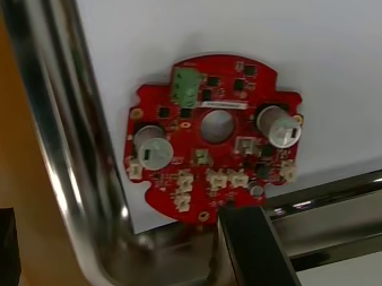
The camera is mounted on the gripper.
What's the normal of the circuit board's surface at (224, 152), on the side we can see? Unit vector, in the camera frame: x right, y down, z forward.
x=0.28, y=0.42, z=-0.86

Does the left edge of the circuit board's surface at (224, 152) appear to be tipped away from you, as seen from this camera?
No.

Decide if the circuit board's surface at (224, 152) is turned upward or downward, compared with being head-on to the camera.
Downward.

